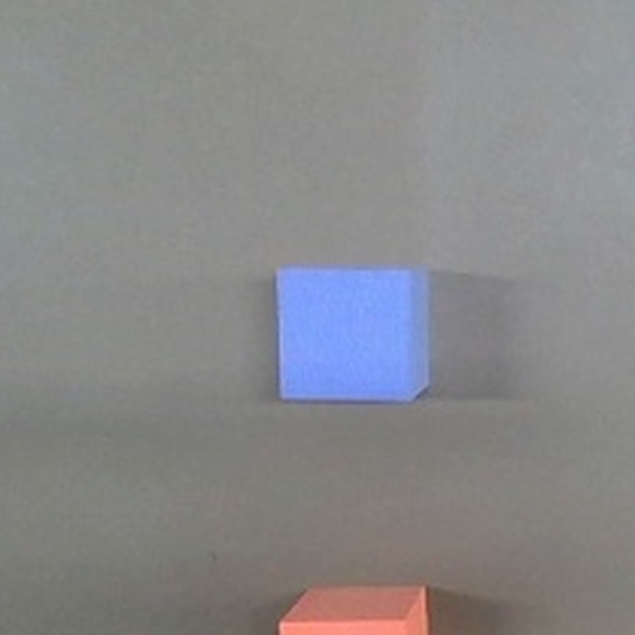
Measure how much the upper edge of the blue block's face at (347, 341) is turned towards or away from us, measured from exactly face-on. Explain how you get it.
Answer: Normal (right, down, forward): x=-0.27, y=0.08, z=-0.96
Result: Towards us by 6°
